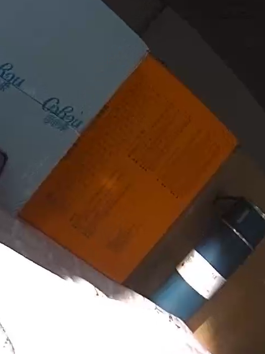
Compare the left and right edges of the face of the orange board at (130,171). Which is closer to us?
the left edge

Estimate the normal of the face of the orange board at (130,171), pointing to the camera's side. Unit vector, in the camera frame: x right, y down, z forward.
x=0.27, y=0.17, z=-0.95

